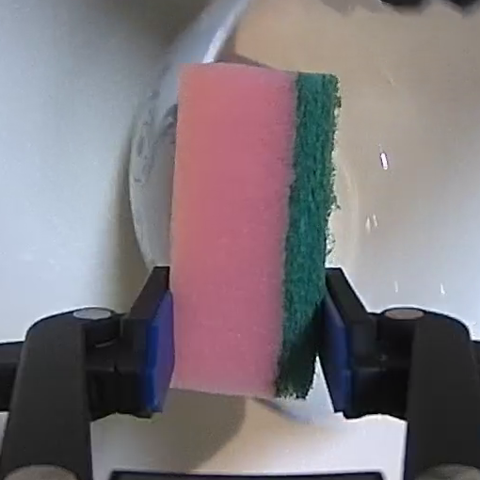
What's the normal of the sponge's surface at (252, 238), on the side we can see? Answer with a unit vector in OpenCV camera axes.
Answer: (-0.07, 0.13, -0.99)
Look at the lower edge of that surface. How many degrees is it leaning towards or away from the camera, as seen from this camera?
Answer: Away from the camera by 8 deg.
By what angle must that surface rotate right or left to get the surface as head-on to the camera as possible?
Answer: Turn it right by 3 deg.
